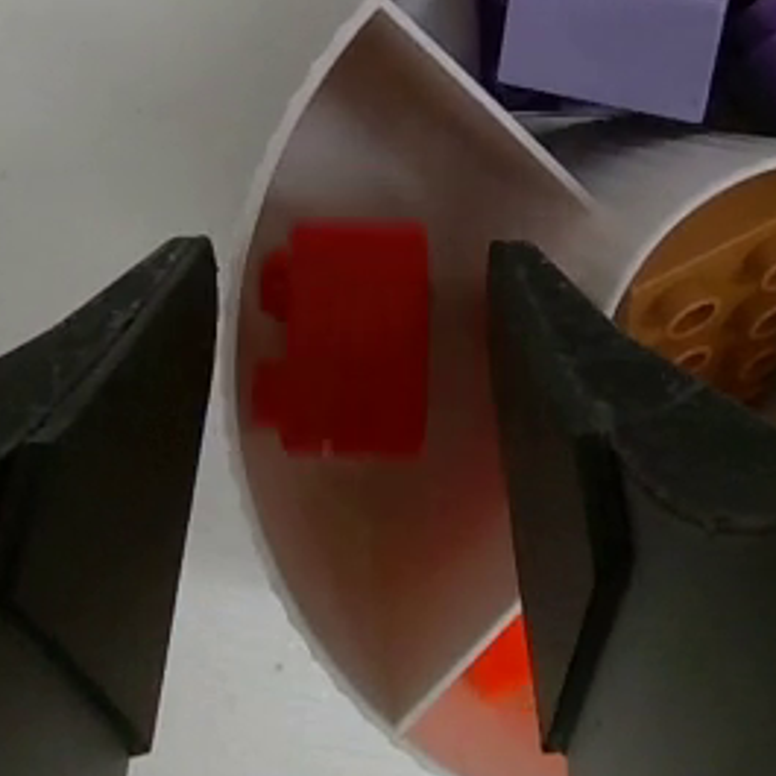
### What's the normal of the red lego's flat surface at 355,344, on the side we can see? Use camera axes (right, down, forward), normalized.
x=0.06, y=0.20, z=-0.98

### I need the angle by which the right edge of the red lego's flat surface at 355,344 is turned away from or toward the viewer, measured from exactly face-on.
2° away from the viewer

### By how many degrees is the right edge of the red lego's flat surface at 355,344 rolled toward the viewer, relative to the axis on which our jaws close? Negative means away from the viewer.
-4

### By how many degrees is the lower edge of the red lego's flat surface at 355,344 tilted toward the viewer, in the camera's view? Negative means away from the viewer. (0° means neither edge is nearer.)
-9

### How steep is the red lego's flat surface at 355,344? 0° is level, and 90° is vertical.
4°

